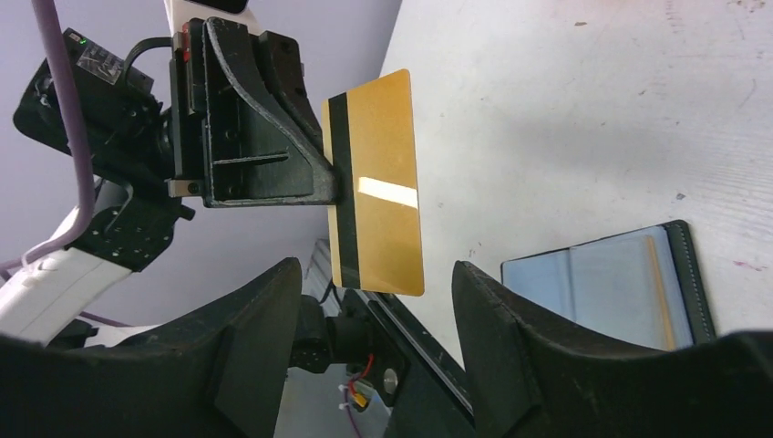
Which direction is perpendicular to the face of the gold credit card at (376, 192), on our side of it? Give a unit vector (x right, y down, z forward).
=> x=-0.66, y=0.01, z=-0.76
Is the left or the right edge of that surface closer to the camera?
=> Right
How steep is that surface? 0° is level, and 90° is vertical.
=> 21°
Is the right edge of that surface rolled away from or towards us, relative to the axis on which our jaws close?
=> Towards
